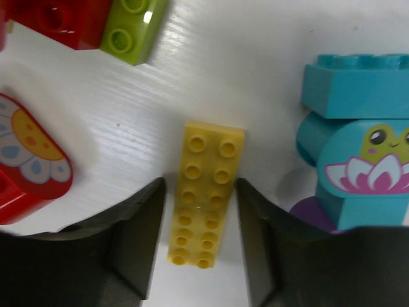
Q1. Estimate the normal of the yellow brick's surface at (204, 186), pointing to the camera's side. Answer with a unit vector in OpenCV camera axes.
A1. (-0.03, 0.41, -0.91)

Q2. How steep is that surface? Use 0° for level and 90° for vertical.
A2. 0°

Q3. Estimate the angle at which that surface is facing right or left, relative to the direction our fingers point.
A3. 0°

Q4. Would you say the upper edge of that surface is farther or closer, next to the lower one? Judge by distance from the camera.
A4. Closer

